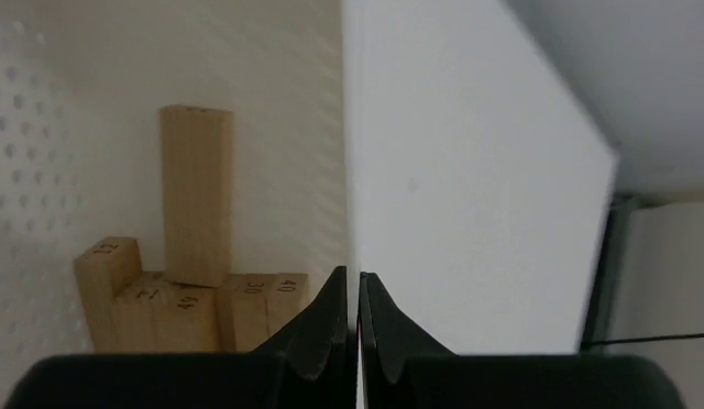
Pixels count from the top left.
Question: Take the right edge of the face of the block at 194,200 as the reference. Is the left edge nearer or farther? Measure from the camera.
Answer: farther

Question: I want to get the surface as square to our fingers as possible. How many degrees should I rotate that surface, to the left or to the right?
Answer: turn it 5 degrees to the right

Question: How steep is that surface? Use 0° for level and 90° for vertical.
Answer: 44 degrees

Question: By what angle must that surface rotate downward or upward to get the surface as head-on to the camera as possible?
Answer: turn it 11 degrees upward

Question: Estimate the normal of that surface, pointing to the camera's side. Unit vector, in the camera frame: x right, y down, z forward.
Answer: [-0.08, 0.18, -0.98]

